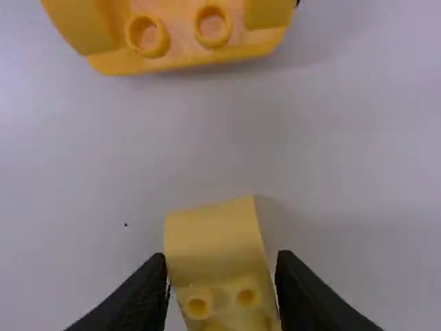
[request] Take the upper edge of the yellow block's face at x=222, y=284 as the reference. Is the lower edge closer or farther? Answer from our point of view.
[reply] farther
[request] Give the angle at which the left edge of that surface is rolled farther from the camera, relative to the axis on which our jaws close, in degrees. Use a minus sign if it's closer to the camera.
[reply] 1
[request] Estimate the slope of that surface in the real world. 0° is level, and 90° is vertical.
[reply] 4 degrees
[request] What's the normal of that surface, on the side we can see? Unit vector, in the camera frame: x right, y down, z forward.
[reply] x=-0.03, y=0.20, z=-0.98
